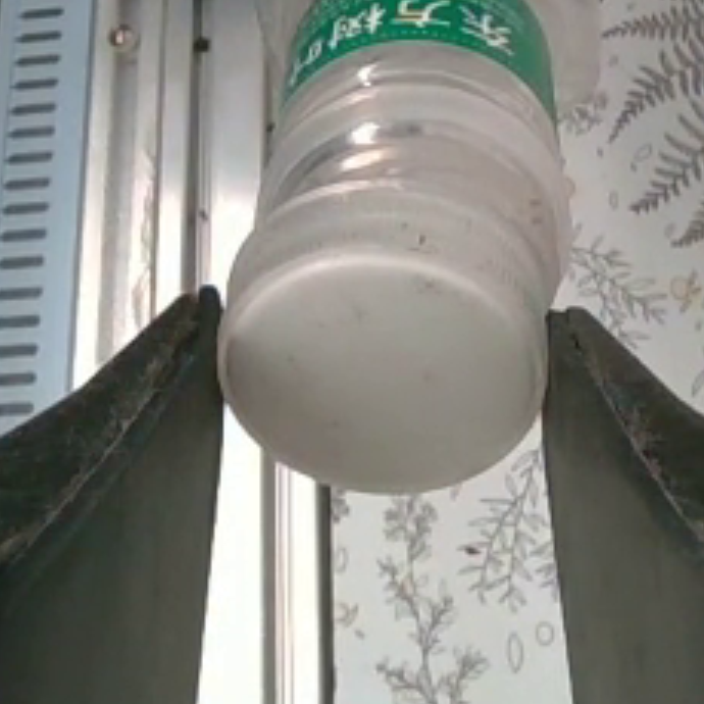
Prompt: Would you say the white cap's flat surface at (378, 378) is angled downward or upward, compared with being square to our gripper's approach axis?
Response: Up.

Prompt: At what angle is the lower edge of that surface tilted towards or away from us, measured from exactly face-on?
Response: Away by 39°.

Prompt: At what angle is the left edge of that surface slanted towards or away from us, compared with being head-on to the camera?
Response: Away by 2°.

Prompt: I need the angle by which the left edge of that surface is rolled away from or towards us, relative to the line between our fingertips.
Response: 0°.

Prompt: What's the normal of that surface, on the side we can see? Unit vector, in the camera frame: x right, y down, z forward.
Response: x=-0.04, y=0.61, z=-0.79

